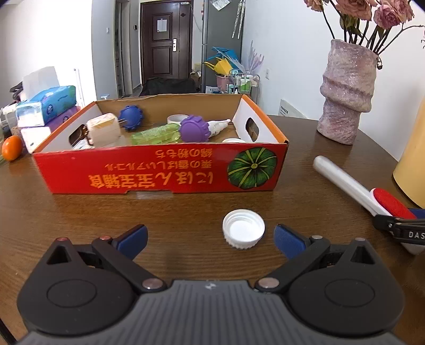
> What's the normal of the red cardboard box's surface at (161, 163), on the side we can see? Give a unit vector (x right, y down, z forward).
[0.09, 0.62, -0.78]
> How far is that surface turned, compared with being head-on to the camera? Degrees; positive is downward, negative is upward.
36
